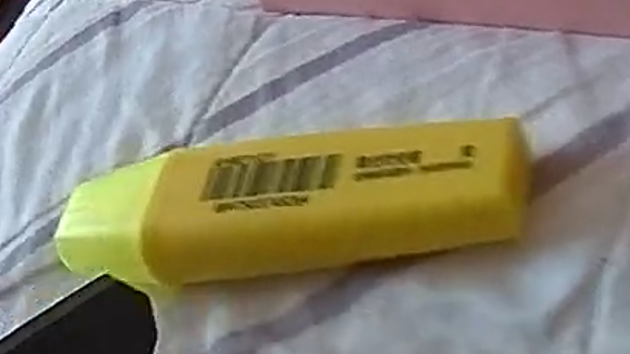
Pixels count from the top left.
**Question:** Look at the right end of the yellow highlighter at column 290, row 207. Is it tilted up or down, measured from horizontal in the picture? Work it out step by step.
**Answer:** Ends: right column 531, row 172; left column 56, row 244
Result: Up

